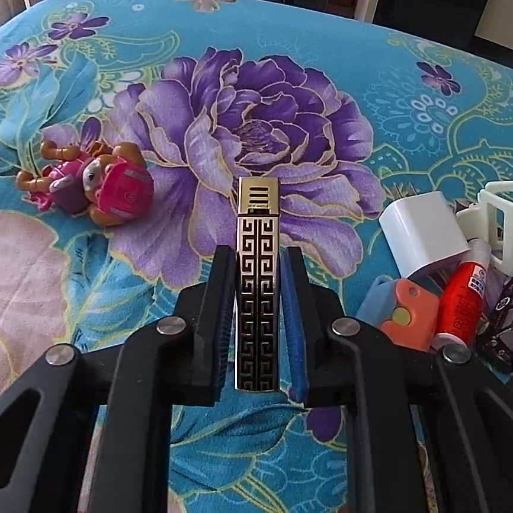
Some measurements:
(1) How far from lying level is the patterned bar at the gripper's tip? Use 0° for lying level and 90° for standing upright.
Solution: 7°.
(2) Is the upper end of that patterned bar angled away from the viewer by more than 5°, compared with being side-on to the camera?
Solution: Yes.
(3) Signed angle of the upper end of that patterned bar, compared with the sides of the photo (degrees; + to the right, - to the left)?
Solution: -1
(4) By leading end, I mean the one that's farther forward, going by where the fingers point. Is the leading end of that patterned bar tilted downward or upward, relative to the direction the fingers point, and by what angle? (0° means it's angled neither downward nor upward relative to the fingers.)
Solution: Upward by 42°.
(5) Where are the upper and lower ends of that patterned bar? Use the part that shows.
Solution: (256, 177) and (258, 391)
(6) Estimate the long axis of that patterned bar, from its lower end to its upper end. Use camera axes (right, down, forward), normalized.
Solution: (-0.01, -0.95, 0.31)
